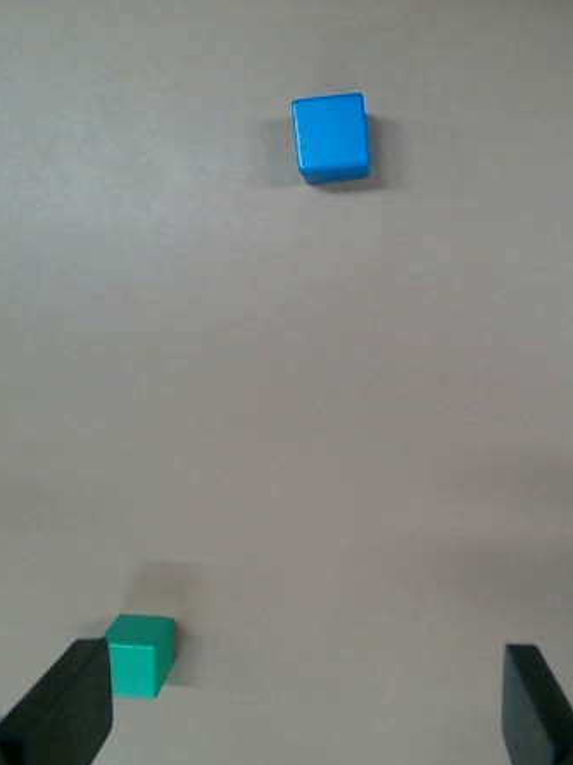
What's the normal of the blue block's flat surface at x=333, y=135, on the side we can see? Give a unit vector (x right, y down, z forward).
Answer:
[-0.10, 0.10, -0.99]
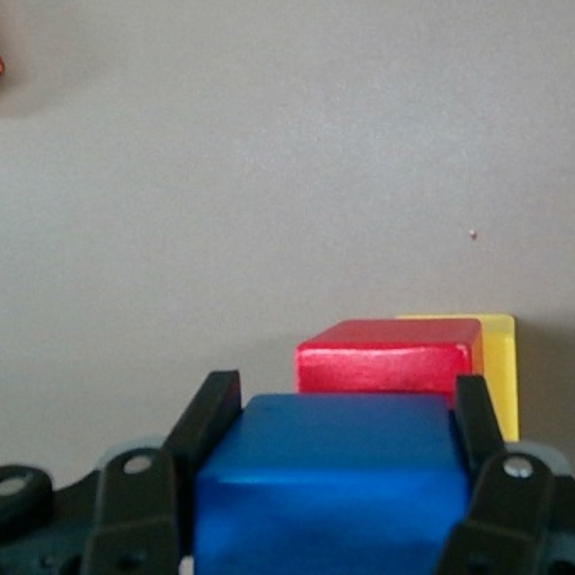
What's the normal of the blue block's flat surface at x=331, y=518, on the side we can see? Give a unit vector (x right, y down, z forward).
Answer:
[-0.20, 0.12, -0.97]
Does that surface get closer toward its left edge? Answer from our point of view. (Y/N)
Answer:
N
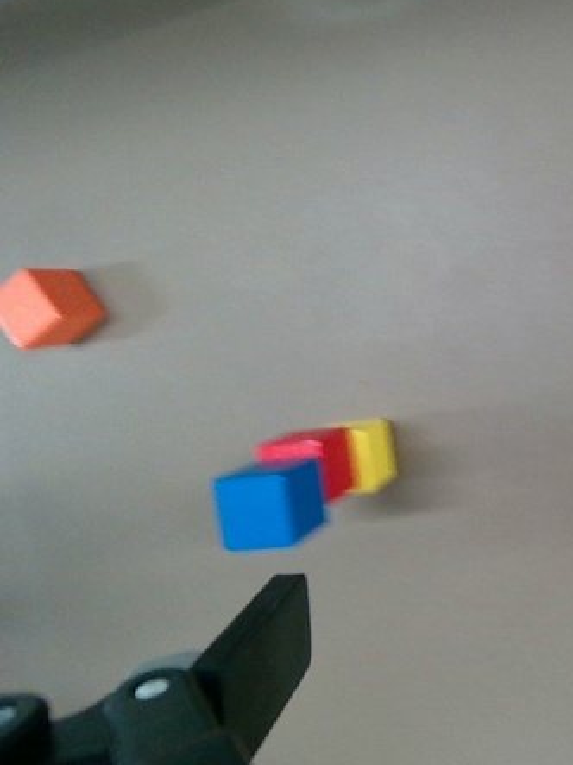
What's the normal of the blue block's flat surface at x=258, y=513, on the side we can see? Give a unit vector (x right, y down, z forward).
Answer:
[-0.48, 0.14, -0.87]
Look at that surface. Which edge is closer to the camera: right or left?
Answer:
Right
